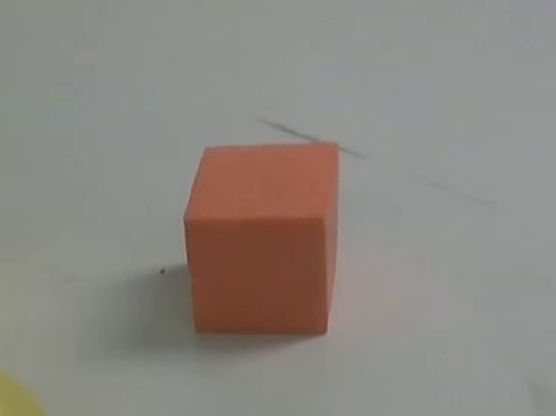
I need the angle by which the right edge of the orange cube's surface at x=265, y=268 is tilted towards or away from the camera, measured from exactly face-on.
towards the camera by 7°
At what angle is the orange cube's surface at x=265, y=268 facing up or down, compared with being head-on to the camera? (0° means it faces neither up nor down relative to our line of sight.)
down by 36°
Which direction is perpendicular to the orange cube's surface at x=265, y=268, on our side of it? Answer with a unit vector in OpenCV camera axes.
[-0.10, 0.55, -0.83]
